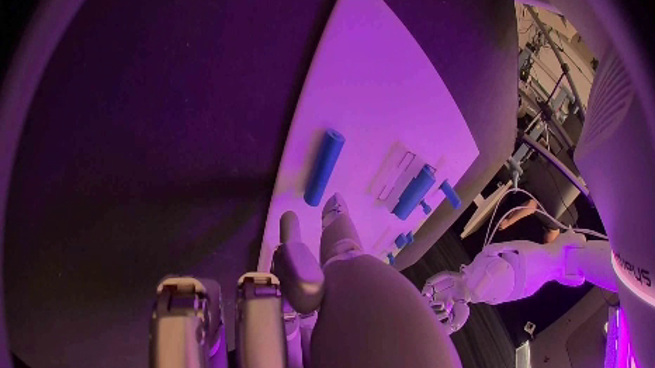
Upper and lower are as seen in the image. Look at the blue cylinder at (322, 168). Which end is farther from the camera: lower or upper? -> Lower
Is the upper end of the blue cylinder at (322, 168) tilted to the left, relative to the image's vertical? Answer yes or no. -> No
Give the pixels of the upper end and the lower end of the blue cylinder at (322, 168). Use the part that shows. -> (336, 131) and (309, 204)
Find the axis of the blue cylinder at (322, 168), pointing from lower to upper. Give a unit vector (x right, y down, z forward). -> (0.38, -0.78, -0.50)
